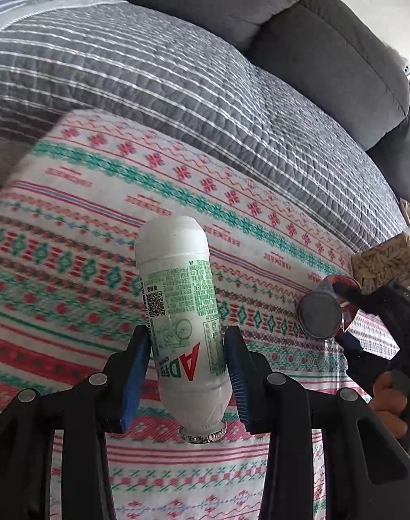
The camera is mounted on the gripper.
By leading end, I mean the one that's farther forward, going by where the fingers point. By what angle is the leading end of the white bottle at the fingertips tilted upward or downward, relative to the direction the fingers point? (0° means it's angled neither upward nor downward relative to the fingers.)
upward by 69 degrees
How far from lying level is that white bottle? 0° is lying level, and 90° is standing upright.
12 degrees
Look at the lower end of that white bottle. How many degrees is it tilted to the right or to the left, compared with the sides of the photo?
to the right by 9 degrees
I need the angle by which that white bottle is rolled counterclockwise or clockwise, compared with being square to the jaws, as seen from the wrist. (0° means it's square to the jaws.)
counterclockwise by 9 degrees
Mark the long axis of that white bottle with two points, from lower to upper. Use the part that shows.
(203,442) and (169,216)
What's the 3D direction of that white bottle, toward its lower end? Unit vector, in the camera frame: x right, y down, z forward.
x=0.15, y=0.98, z=-0.12
